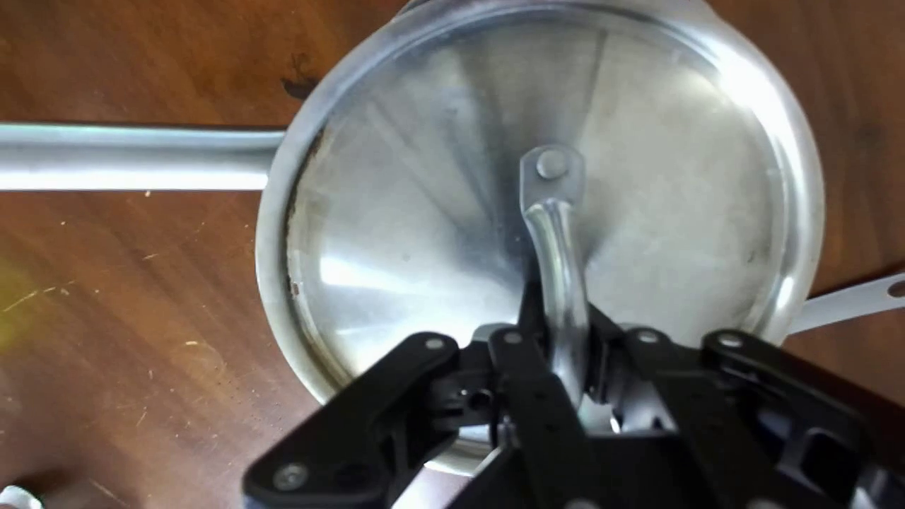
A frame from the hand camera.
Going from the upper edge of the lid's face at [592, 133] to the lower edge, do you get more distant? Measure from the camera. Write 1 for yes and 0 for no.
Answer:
1
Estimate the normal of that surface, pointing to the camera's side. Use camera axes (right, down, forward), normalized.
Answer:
x=-0.03, y=0.41, z=-0.91
